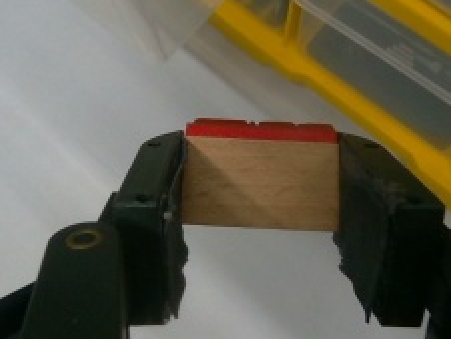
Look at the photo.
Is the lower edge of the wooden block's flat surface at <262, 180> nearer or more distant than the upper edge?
more distant
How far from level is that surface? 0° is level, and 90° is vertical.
30 degrees
